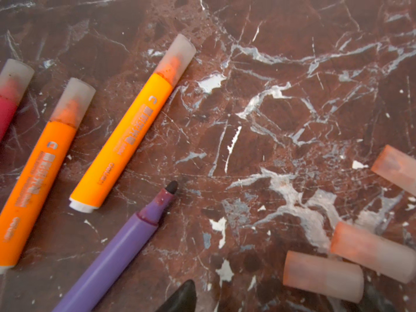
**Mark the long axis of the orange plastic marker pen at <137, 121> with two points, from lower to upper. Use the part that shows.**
<79, 211> and <188, 40>

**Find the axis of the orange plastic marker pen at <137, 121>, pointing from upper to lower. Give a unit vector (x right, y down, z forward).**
x=-0.47, y=0.87, z=-0.17

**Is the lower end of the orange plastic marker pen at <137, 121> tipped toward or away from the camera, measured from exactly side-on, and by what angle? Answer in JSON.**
{"direction": "toward", "degrees": 9}

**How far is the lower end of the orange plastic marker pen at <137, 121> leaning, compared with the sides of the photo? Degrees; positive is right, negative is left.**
-32

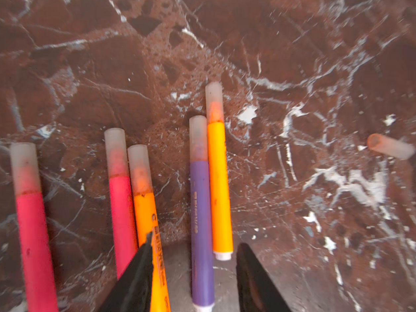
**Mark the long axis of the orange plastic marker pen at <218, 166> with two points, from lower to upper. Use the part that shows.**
<224, 260> and <212, 82>

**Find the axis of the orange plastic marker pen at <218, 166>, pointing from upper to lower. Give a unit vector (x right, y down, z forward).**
x=0.06, y=0.98, z=-0.19

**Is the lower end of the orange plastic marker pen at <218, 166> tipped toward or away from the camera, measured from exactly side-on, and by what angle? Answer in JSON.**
{"direction": "toward", "degrees": 9}

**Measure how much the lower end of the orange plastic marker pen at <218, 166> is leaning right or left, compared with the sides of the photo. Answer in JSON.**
{"direction": "right", "degrees": 4}

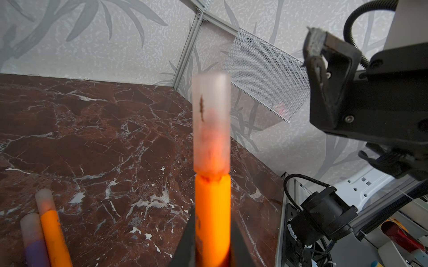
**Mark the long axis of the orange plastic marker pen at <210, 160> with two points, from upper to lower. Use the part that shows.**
<207, 72> and <214, 266>

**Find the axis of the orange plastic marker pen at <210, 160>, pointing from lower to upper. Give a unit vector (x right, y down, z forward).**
x=-0.04, y=-0.99, z=-0.14

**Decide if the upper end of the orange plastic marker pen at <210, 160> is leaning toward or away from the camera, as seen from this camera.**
toward

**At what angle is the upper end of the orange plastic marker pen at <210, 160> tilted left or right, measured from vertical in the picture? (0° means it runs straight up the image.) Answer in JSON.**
{"direction": "left", "degrees": 2}

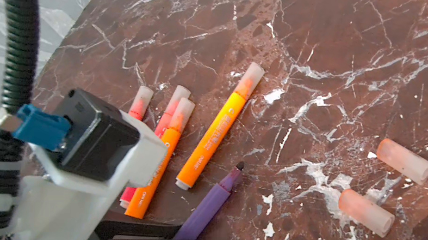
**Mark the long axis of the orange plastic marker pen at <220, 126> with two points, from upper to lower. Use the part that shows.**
<259, 66> and <180, 188>

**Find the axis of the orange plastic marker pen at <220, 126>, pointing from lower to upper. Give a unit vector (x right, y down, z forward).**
x=0.56, y=-0.81, z=0.17

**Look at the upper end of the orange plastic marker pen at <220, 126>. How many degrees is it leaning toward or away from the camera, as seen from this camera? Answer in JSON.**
{"direction": "away", "degrees": 10}

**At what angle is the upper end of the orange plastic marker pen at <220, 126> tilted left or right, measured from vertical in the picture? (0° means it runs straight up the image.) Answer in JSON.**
{"direction": "right", "degrees": 33}

